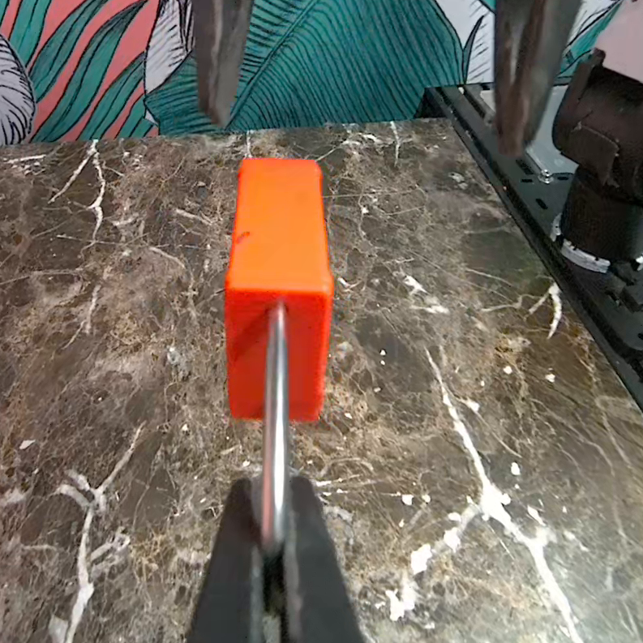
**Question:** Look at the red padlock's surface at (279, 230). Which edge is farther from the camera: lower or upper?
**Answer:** Upper

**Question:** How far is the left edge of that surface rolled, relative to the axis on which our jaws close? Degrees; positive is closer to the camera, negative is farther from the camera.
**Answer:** 0

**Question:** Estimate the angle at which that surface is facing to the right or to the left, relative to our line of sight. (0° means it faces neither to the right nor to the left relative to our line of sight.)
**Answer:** 1° right

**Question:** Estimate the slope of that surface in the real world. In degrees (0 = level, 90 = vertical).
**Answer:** 3°

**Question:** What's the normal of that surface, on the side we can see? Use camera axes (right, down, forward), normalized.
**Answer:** (0.05, -0.71, -0.70)

